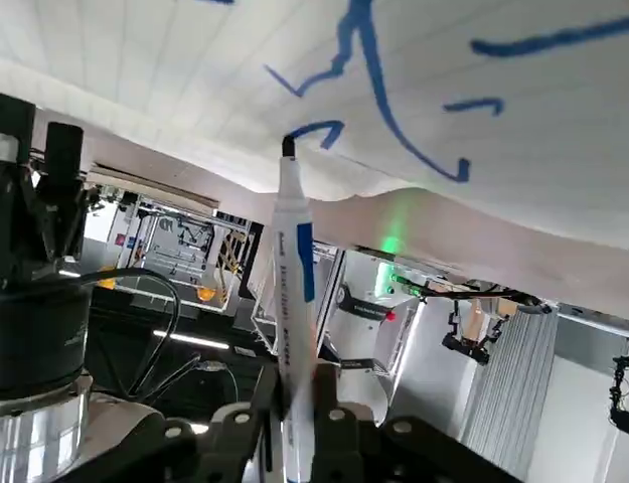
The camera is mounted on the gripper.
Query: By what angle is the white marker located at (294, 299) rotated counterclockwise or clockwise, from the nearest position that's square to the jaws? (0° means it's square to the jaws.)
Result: 1 degree counterclockwise
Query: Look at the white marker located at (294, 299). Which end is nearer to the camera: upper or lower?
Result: upper
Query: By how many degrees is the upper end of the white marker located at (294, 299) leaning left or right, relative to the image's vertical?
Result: 2 degrees left
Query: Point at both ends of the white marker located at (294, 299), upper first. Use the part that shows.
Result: (287, 136) and (301, 482)
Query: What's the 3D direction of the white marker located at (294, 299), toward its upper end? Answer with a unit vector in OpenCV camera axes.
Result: [-0.03, -0.98, -0.17]
